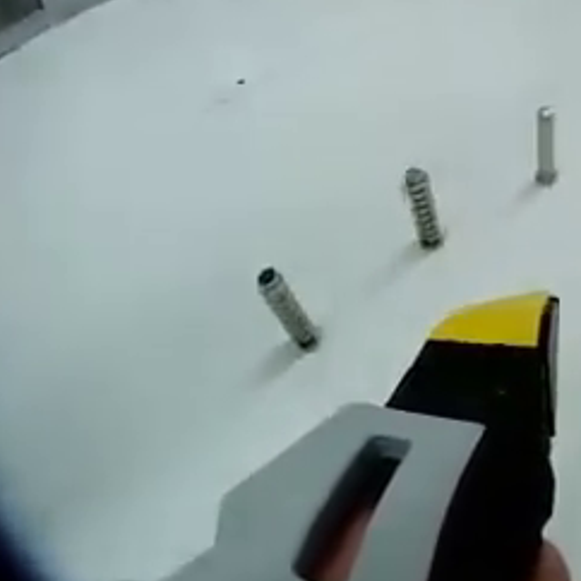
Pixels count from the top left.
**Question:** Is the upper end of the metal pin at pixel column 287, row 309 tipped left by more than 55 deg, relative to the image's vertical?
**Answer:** No.

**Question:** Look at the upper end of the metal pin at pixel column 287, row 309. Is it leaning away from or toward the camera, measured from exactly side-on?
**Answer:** Toward.

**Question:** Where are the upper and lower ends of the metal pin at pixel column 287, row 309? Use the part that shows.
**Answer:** column 262, row 270 and column 314, row 347

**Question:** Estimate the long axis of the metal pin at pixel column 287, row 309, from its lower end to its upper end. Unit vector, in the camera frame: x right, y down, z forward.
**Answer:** x=-0.36, y=-0.59, z=-0.72

